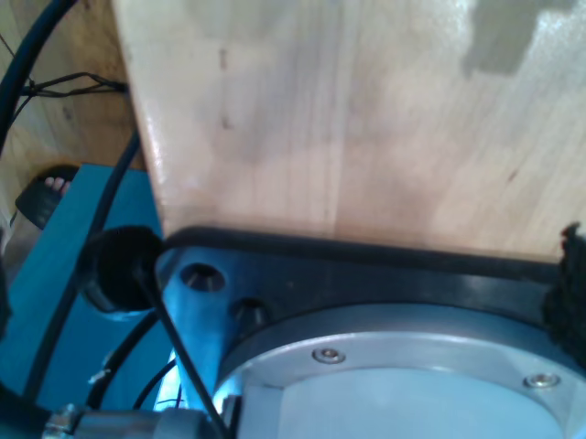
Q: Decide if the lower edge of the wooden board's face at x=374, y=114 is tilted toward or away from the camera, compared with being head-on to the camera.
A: away
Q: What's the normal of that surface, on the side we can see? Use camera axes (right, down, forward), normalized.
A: (-0.12, 0.71, -0.70)
